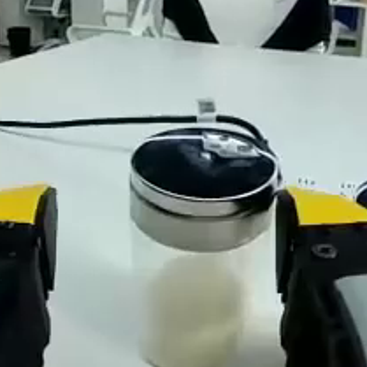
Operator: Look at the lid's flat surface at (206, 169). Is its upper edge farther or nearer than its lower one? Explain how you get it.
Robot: Normal (right, down, forward): (0.04, -0.79, -0.61)
Result: Farther.
